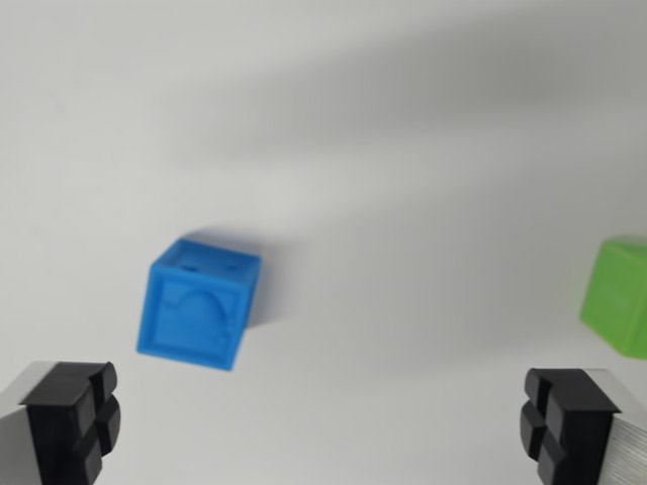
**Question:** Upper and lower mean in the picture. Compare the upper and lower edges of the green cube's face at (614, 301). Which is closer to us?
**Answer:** The lower edge

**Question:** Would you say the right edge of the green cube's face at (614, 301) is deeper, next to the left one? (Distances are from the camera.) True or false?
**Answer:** False

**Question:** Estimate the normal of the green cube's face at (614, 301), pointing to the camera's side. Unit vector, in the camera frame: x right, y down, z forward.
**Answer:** (-0.99, -0.16, -0.06)

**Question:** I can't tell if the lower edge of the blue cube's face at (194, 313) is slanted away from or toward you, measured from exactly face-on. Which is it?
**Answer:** Away

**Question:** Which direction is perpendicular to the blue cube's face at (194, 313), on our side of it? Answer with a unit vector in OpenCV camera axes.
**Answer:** (-0.02, 0.37, -0.93)

